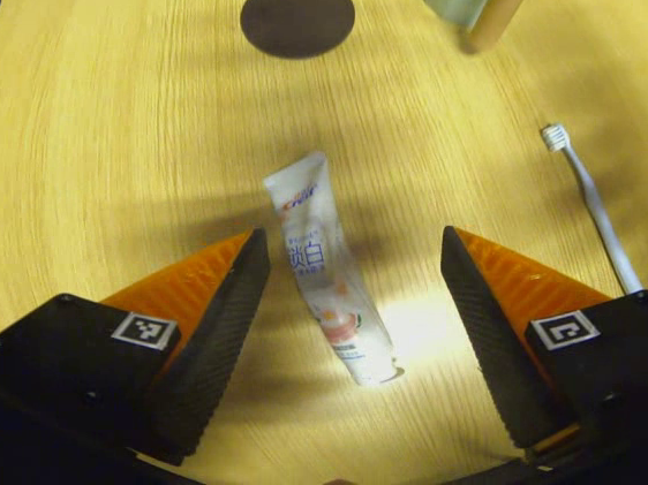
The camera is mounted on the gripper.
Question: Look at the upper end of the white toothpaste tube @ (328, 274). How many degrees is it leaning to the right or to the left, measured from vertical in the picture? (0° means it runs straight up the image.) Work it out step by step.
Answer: Ends: upper (284, 158); lower (381, 382)
Result: Left by 23°

